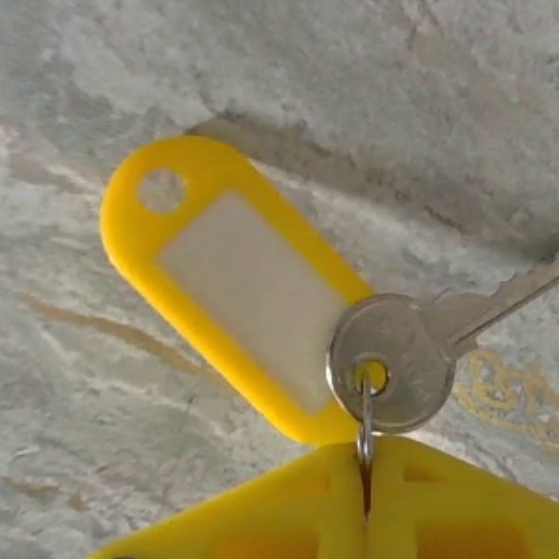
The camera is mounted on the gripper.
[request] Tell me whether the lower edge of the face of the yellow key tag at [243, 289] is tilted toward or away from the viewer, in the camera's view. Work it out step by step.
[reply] Normal (right, down, forward): x=0.05, y=0.24, z=-0.97
Result: away from the viewer
